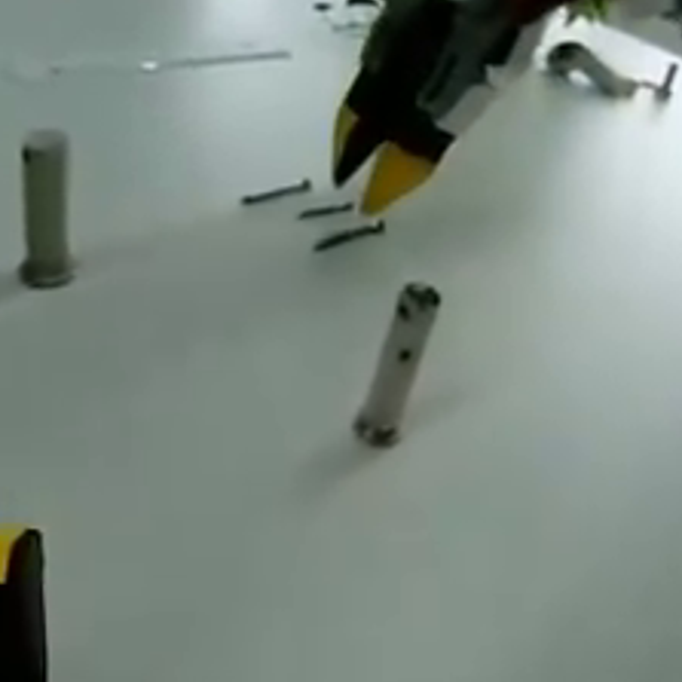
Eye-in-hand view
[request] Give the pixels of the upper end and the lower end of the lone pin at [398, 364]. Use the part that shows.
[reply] [425, 283] and [370, 445]
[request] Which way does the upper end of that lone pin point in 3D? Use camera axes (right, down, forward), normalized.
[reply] x=0.20, y=-0.76, z=-0.62
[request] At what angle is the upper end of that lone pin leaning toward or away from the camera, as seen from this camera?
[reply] Toward the camera by 39°.
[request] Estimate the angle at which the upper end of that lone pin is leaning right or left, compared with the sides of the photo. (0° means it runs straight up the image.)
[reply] Right by 19°.
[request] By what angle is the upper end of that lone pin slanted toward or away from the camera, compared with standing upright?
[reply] 0°.
